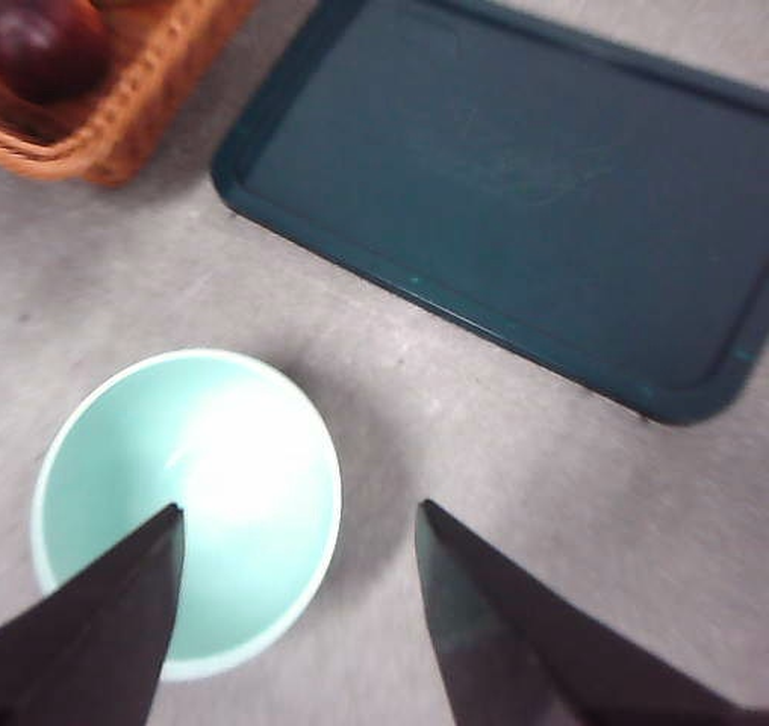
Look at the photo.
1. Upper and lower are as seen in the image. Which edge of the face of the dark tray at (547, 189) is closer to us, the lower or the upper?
Lower.
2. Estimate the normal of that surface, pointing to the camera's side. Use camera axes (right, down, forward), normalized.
[-0.08, -0.31, -0.95]
